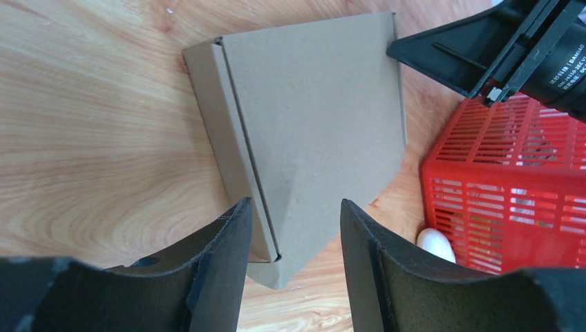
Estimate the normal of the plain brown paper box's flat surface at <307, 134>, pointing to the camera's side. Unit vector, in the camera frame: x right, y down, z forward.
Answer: [0.73, 0.10, -0.68]
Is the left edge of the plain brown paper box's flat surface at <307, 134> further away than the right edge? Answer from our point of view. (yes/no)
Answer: no
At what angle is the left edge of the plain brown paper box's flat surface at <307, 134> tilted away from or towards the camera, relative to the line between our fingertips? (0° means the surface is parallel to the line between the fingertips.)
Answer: 47° towards
